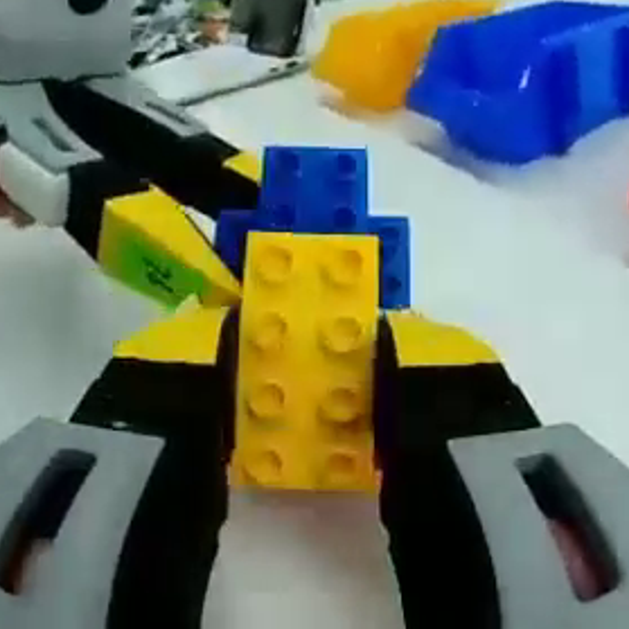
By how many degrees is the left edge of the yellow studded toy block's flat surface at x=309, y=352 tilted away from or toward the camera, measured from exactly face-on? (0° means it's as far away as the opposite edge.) 1 degree toward
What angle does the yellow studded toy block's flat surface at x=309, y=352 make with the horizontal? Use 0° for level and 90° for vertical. 43 degrees
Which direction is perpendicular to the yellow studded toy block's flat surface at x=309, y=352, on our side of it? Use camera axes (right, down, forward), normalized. [0.02, -0.09, -1.00]
